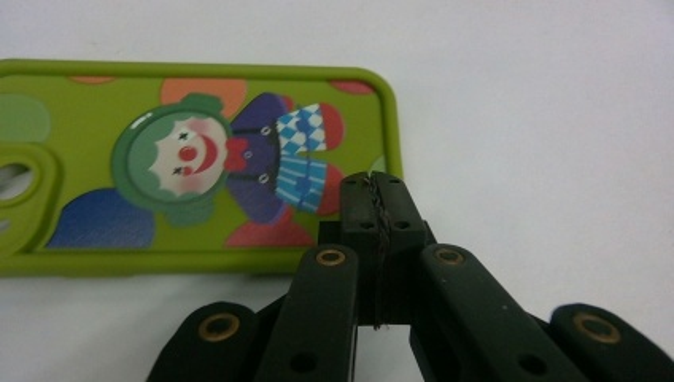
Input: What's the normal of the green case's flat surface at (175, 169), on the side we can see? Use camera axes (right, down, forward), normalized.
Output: [0.08, -0.35, -0.93]
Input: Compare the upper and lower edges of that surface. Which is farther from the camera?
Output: Upper
